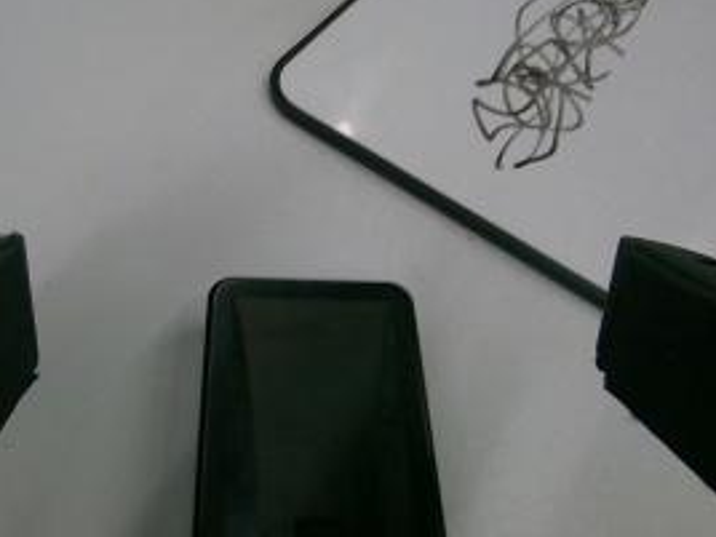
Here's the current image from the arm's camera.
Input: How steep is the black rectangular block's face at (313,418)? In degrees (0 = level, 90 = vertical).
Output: 1 deg
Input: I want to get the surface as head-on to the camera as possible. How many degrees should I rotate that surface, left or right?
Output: turn it 7 deg left
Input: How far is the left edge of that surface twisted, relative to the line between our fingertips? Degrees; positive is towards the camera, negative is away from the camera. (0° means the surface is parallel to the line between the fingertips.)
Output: 3
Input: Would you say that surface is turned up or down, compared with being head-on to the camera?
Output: up
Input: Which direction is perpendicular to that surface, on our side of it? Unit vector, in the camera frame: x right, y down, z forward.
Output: x=0.19, y=-0.45, z=-0.87
